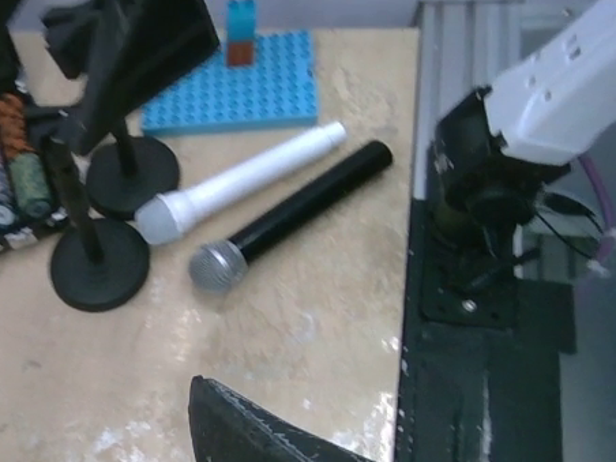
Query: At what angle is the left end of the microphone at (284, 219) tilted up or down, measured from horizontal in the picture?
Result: 35 degrees down
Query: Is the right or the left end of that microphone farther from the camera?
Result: right
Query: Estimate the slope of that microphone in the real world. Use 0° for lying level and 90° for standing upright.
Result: 7 degrees
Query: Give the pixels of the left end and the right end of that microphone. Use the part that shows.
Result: (193, 283) and (387, 147)
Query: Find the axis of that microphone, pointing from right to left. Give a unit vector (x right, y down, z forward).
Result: [-0.67, 0.51, -0.53]
